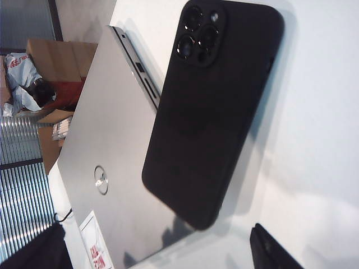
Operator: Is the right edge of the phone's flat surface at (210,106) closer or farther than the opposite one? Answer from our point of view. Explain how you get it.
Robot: Normal (right, down, forward): [-0.65, 0.06, -0.76]
Result: Closer.
